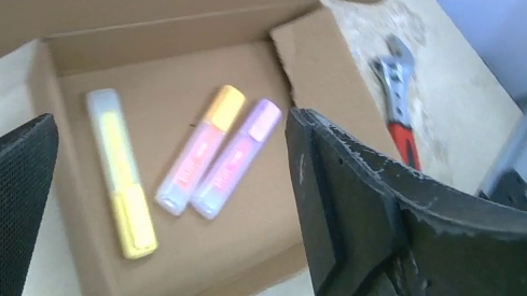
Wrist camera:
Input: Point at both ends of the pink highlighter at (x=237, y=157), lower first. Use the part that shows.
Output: (x=200, y=214) and (x=272, y=102)
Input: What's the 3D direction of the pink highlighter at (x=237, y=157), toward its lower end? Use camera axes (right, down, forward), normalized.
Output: x=-0.44, y=0.71, z=-0.55
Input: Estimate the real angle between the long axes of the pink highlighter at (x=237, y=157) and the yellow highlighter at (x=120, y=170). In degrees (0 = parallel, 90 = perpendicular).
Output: 54 degrees.
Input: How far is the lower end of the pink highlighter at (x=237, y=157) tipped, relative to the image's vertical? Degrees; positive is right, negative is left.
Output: -33
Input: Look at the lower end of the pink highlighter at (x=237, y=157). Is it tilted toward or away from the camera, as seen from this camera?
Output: Toward the camera.
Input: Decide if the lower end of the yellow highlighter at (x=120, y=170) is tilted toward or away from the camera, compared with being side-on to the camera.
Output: Toward the camera.
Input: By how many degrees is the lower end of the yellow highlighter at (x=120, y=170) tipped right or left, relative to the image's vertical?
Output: Right by 14 degrees.
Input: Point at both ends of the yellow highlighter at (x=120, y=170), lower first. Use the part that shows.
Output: (x=142, y=257) and (x=99, y=89)
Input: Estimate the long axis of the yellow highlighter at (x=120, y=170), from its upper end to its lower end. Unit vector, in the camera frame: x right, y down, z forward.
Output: x=0.35, y=0.92, z=-0.16
